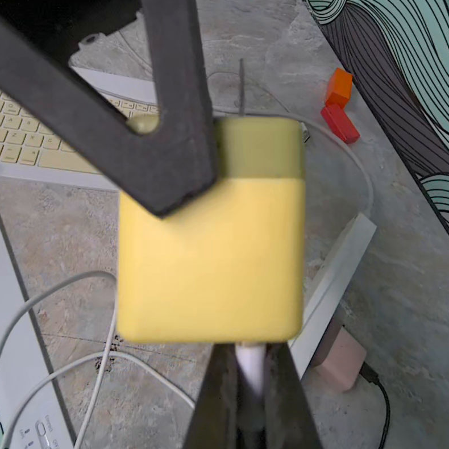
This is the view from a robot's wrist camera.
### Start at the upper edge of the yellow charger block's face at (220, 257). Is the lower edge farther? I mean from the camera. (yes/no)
yes

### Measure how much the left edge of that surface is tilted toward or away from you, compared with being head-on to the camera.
0 degrees

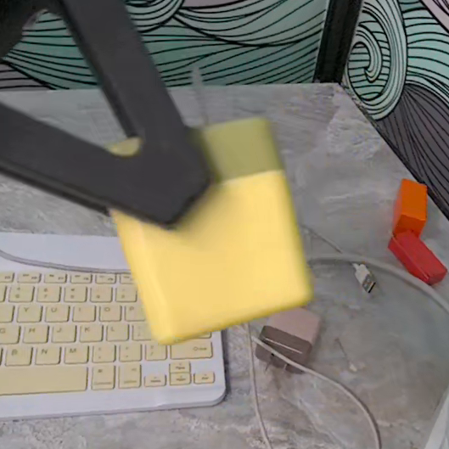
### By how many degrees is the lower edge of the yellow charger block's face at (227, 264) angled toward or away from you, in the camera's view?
3 degrees away

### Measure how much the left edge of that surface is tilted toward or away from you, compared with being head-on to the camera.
4 degrees toward

